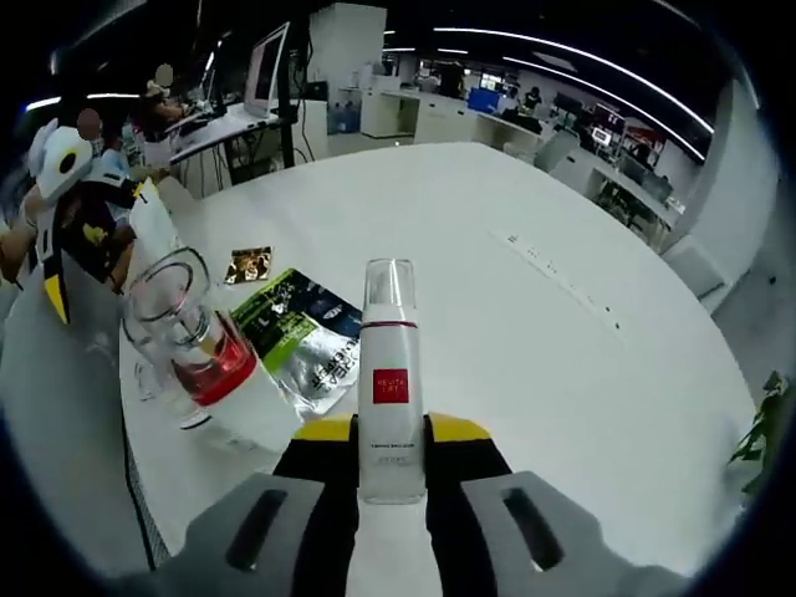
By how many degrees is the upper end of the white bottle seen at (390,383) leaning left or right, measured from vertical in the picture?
1 degree left

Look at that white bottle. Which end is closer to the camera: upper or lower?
Lower

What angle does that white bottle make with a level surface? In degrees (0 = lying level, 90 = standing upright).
7 degrees

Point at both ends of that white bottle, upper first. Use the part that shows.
(388,260) and (393,503)

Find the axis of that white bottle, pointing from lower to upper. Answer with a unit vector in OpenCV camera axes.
[-0.03, -0.82, 0.57]

